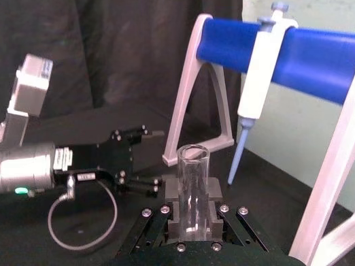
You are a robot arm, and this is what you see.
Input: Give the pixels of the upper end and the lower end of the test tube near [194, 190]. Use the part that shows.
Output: [194, 144] and [193, 241]
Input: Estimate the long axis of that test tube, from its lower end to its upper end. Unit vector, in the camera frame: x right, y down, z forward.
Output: (0.00, -0.96, -0.29)
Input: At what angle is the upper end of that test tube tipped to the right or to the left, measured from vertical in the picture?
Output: Right by 1 degree
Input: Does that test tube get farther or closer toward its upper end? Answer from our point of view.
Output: Closer
